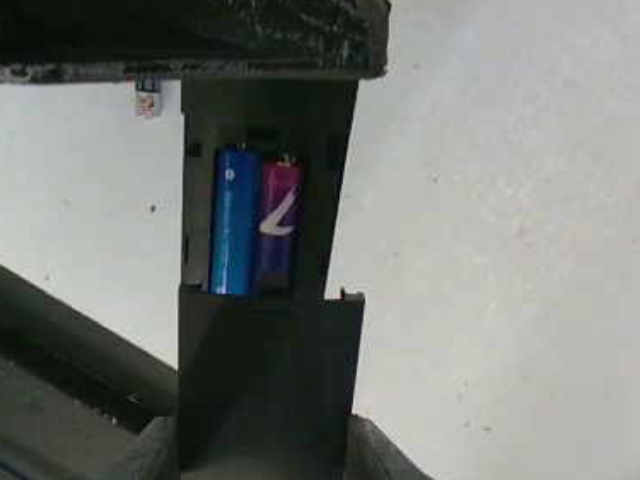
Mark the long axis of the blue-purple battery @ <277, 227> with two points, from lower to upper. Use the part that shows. <272, 292> and <283, 159>
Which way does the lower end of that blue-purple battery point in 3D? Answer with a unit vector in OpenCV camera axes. [-0.10, 0.98, 0.15]
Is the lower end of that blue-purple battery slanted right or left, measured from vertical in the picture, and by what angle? Left by 5°
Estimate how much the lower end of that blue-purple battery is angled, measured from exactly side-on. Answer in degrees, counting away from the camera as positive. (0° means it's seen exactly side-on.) 8
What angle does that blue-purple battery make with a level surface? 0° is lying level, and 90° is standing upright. 6°
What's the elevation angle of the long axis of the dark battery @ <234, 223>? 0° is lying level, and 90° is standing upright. 6°
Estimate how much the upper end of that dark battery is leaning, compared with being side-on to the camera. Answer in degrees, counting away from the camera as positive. -7
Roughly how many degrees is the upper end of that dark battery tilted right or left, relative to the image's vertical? Right by 4°
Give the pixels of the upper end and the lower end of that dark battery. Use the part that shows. <239, 149> and <228, 294>
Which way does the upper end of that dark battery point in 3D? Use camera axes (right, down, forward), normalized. [0.11, -0.98, -0.14]
